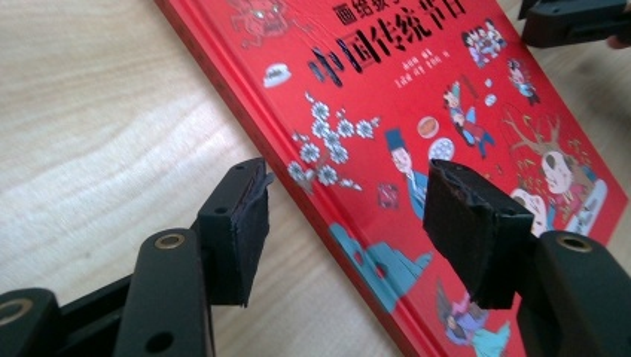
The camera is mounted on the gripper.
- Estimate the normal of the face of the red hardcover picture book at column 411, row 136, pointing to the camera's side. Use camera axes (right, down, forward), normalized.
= [0.39, -0.24, -0.89]
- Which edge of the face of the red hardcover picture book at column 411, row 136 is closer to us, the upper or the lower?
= Lower.
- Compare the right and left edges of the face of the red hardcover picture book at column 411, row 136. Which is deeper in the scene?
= Right.
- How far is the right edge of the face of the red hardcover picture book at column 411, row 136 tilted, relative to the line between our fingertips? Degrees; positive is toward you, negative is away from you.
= -23
